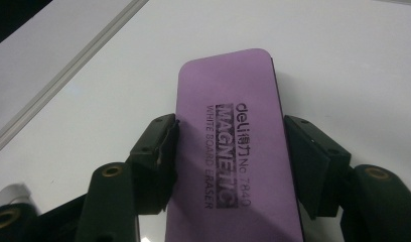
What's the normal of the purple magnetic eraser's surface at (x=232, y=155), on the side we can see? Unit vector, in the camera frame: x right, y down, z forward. x=-0.25, y=-0.42, z=-0.87
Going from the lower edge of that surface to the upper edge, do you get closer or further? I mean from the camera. further
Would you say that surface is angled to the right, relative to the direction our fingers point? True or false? false
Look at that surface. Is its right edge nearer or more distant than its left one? nearer
